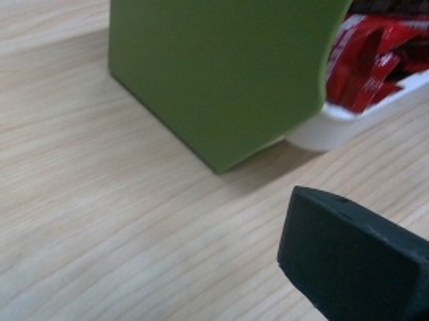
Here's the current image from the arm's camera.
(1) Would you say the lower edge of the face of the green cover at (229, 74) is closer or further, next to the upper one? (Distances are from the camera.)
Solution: further
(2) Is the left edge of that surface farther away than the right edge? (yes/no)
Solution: yes
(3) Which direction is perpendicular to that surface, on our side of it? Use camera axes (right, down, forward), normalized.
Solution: [-0.71, 0.35, -0.61]
